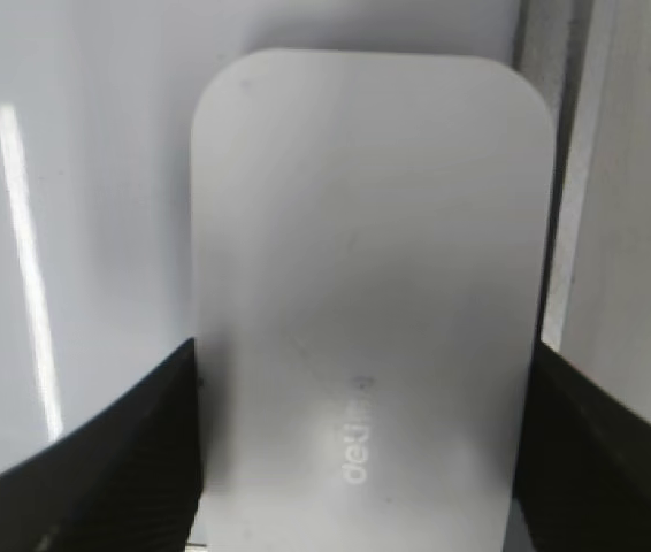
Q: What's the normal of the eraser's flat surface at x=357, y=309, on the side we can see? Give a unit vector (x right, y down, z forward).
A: x=-0.07, y=0.26, z=-0.96
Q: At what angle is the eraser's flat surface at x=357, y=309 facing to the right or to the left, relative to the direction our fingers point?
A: to the left by 2°
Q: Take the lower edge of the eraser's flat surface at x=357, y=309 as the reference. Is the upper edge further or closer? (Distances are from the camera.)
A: closer
